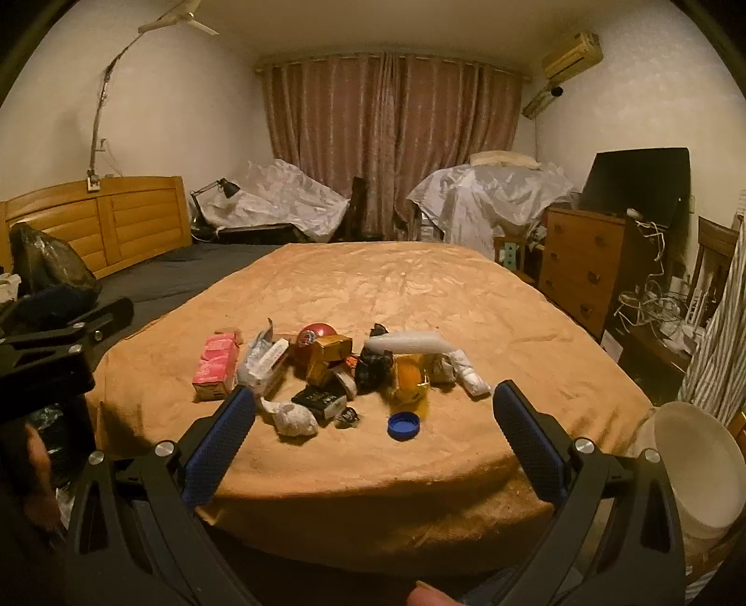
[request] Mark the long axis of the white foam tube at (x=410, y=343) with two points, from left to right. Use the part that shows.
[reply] (x=364, y=342) and (x=456, y=342)
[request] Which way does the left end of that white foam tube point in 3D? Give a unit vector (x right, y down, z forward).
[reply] (-1.00, -0.01, 0.03)
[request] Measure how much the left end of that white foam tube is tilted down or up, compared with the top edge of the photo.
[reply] 0 degrees
